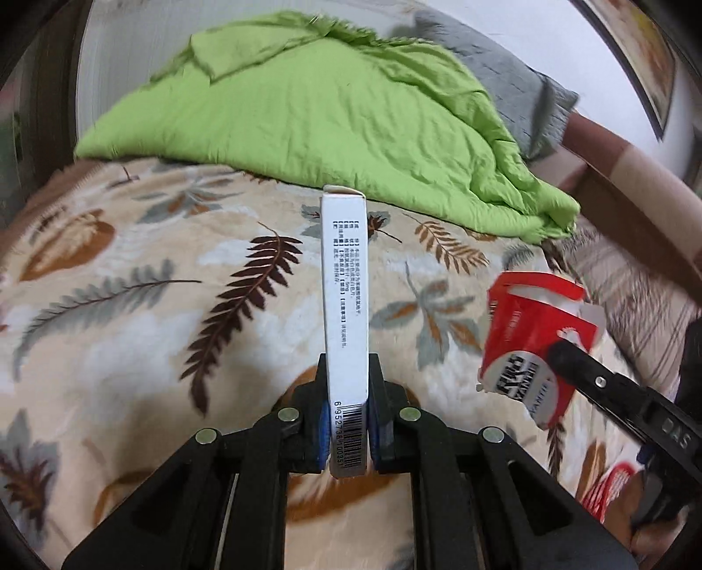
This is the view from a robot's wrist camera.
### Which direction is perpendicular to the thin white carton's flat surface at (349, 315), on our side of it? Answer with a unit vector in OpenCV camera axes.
(0.19, 0.11, -0.98)

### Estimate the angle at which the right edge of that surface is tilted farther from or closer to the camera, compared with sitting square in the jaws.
10° farther

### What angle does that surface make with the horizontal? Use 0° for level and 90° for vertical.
53°

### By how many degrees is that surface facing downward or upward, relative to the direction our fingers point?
8° up

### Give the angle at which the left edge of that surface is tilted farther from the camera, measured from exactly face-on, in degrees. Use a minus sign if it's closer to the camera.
-11

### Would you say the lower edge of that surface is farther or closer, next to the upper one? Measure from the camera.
farther

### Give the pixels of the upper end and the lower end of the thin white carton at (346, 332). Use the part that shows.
(343, 184) and (350, 477)

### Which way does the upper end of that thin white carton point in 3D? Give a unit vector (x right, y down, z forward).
(-0.02, -0.99, -0.12)

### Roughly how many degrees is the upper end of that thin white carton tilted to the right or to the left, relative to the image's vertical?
1° left

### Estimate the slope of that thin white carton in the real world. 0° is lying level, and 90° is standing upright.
51°

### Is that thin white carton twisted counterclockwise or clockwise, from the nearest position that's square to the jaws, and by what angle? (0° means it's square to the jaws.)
2° CCW

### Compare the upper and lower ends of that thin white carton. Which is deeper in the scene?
lower

